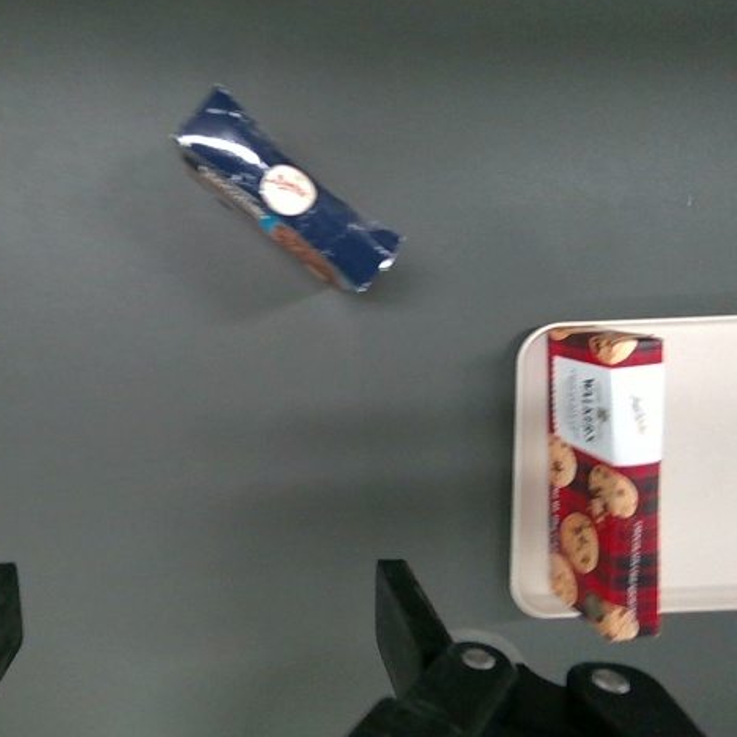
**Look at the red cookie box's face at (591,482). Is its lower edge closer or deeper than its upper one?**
deeper

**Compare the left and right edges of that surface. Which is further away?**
the left edge

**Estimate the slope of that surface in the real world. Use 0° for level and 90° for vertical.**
88 degrees

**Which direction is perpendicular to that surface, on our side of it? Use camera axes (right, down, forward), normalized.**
[-0.98, 0.07, -0.18]

